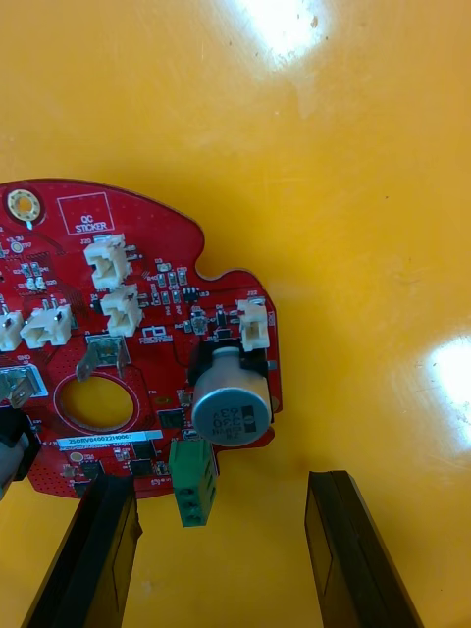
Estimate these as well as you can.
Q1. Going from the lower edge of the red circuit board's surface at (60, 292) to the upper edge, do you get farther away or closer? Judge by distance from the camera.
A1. Closer.

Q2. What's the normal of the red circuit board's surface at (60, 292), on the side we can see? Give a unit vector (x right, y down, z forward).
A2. [0.07, 0.48, -0.88]

